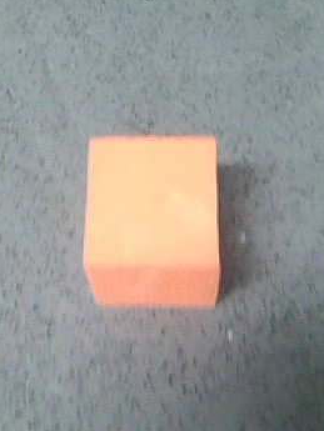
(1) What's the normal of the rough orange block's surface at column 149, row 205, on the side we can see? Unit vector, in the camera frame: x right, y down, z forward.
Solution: x=-0.01, y=-0.44, z=-0.90
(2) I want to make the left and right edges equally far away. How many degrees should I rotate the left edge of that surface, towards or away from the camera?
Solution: Turn it towards the camera by 2 deg
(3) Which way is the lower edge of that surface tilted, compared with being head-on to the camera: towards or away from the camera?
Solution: Towards
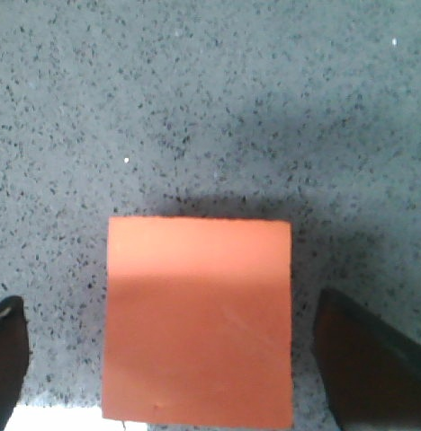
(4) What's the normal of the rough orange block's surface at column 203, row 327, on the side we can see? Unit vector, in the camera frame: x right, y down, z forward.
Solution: x=0.09, y=-0.18, z=-0.98
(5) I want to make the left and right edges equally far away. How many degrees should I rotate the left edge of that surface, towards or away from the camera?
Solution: Turn it away from the camera by 4 deg
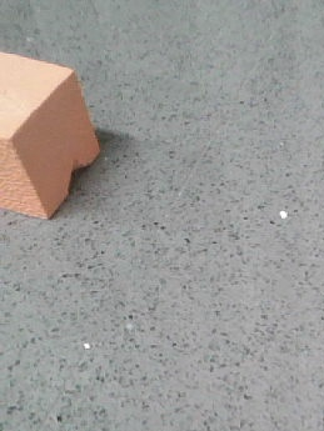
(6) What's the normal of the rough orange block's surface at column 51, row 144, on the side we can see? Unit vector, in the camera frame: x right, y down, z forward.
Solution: x=0.91, y=0.22, z=-0.35
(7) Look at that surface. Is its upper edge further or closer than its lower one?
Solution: Closer
